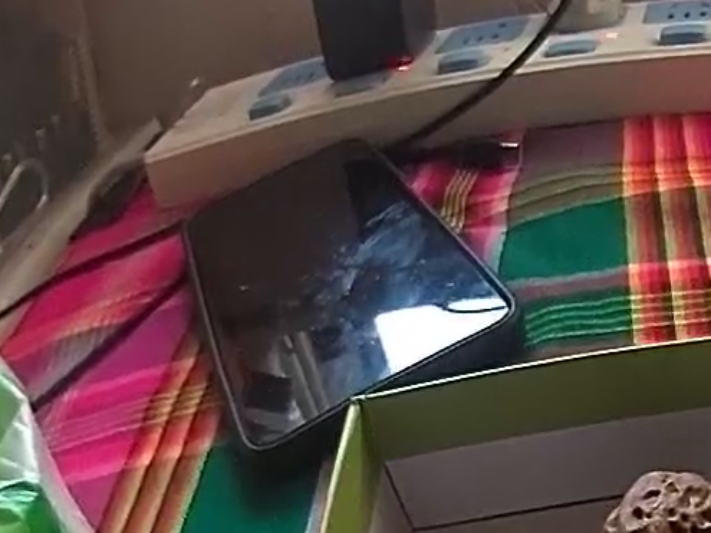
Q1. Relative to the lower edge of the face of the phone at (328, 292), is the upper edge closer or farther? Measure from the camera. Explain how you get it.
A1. Normal (right, down, forward): (-0.30, -0.83, -0.47)
Result: Farther

